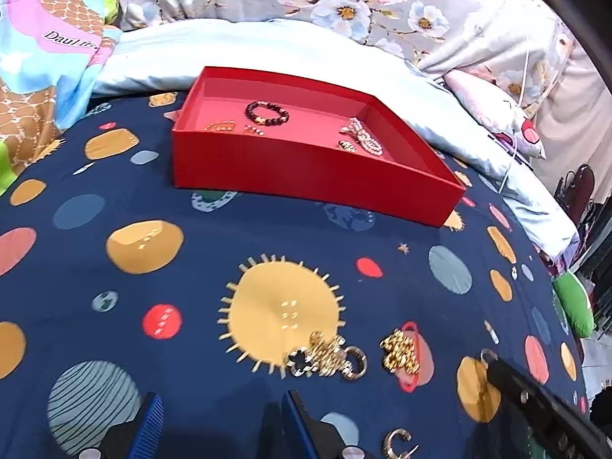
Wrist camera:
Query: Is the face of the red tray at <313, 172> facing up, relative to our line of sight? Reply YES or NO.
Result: NO
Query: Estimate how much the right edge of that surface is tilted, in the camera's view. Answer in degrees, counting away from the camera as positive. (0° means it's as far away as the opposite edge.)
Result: 11
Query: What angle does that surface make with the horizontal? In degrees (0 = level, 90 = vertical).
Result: 88 degrees
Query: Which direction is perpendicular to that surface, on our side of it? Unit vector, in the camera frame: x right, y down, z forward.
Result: x=0.12, y=0.70, z=-0.70
